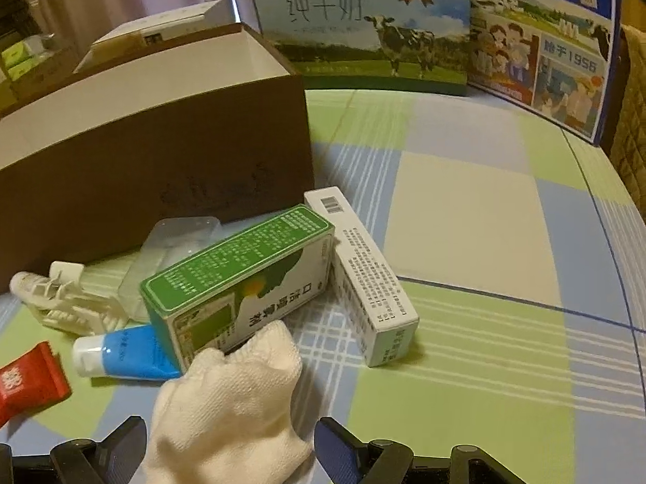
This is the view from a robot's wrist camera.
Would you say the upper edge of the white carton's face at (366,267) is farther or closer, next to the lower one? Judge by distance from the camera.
Farther.

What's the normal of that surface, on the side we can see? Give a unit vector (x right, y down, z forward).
x=-0.05, y=-0.72, z=-0.69

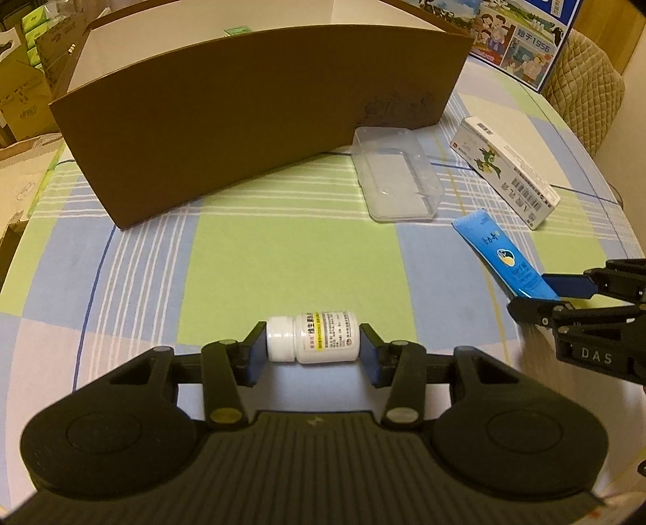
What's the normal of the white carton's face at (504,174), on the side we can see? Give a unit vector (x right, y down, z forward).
x=-0.82, y=0.43, z=-0.38

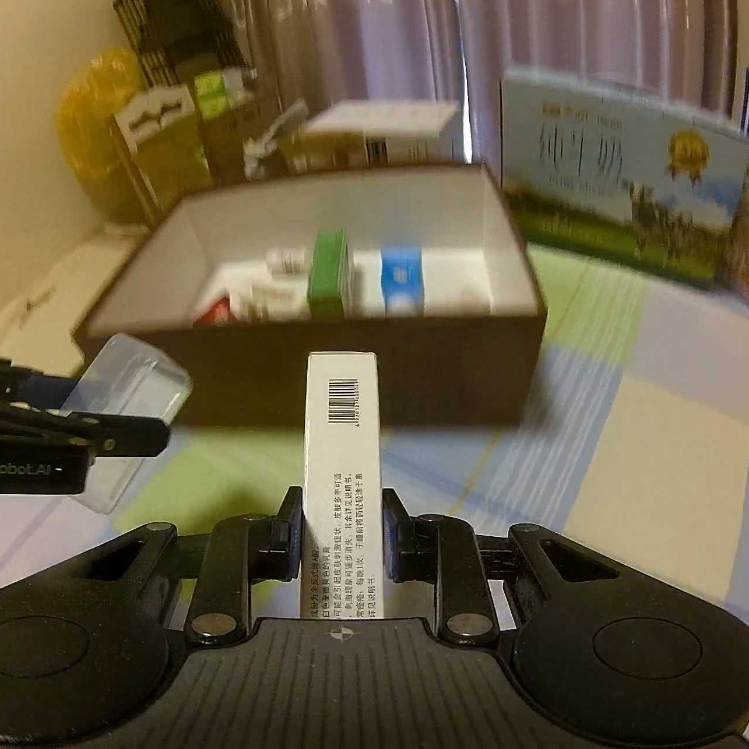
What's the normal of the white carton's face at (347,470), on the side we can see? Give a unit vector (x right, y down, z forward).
x=0.05, y=-0.51, z=-0.86

